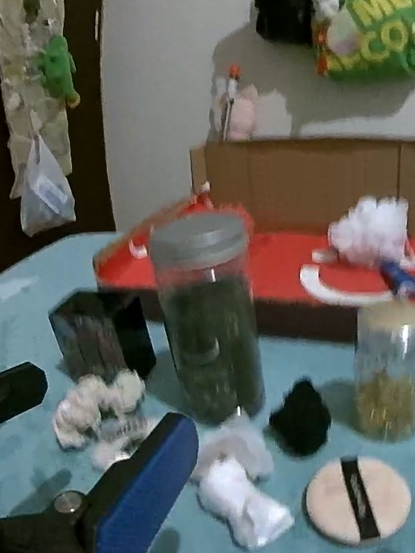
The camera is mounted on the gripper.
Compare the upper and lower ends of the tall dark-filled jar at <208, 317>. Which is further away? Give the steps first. Ends: lower <229, 422>; upper <194, 211>
Axis, upper to lower (right, down, forward): x=0.13, y=0.92, z=0.38
Result: Lower
